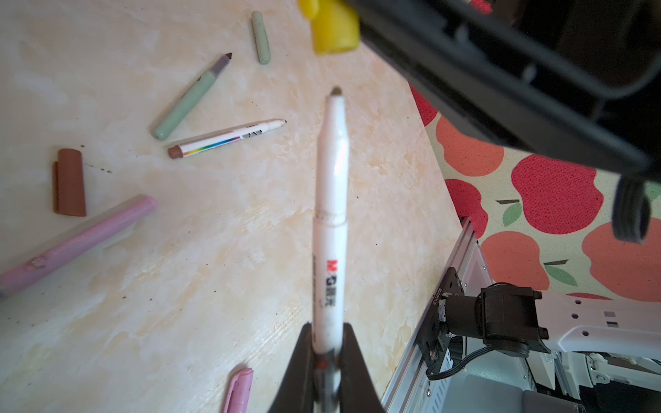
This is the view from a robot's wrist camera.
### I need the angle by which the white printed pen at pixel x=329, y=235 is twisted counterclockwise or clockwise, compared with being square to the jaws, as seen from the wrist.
CW by 1 degree

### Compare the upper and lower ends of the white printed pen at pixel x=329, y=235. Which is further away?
lower

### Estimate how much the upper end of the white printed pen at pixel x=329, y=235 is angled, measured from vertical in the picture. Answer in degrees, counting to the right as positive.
2

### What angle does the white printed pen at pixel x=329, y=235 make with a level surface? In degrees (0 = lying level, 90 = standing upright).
24 degrees

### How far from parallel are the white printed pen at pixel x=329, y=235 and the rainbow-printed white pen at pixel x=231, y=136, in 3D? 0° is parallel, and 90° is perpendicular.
76 degrees

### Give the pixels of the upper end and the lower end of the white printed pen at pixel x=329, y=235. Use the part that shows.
x=333, y=86 and x=324, y=412

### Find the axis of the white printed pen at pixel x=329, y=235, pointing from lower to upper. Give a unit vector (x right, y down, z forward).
(0.03, -0.96, -0.27)

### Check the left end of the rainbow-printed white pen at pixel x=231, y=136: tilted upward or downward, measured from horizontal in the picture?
down

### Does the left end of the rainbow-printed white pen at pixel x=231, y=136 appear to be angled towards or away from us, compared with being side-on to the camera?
towards

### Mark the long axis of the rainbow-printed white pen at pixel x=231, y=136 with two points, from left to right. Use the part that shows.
x=168, y=154 and x=286, y=120

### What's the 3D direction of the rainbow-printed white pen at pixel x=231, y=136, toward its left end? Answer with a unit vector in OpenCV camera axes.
(-0.58, 0.43, -0.69)

